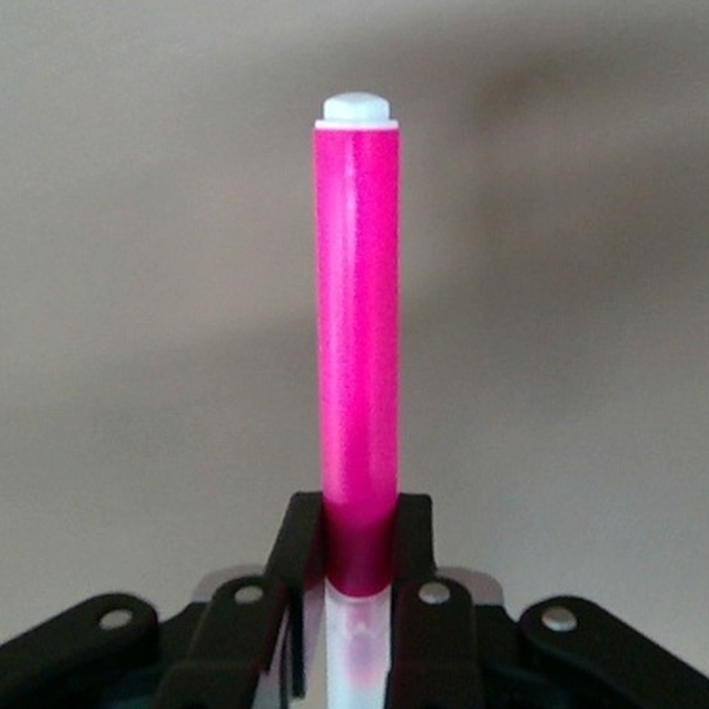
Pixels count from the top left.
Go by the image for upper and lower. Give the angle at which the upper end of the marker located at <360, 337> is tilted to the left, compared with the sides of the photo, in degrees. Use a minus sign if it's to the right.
0
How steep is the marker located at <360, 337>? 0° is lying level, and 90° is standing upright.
16 degrees
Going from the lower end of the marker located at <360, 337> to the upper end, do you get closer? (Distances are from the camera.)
yes
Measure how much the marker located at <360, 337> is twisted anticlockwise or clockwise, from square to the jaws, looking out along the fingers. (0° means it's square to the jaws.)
1 degree clockwise
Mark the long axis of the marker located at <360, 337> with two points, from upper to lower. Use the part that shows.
<358, 94> and <362, 597>
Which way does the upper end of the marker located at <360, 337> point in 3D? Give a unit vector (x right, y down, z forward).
(-0.01, -0.96, -0.27)
